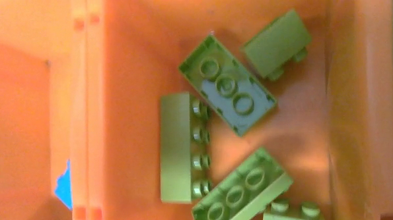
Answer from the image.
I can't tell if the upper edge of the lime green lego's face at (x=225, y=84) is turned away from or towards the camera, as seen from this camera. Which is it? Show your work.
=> Normal (right, down, forward): x=-0.34, y=-0.15, z=-0.93
Result: away
